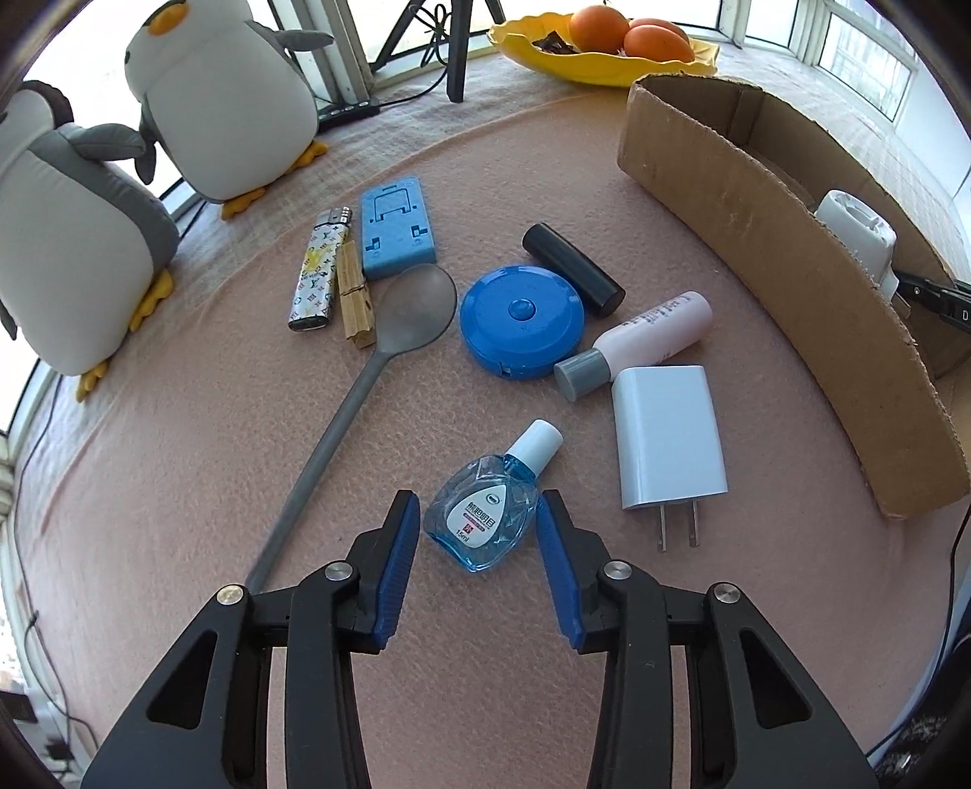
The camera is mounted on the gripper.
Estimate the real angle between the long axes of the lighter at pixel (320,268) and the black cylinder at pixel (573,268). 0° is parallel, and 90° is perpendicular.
32 deg
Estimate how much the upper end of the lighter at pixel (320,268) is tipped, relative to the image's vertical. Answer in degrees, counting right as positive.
13
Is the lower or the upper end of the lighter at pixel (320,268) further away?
The upper end
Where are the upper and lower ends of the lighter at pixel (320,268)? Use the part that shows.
(336,204) and (307,333)
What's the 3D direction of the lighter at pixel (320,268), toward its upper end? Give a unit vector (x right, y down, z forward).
(-0.08, -0.92, 0.38)
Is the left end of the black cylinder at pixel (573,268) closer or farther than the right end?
Farther
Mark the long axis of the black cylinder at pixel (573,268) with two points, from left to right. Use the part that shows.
(527,230) and (618,307)
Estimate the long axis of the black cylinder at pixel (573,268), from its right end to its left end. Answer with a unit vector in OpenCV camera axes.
(-0.59, -0.72, 0.36)
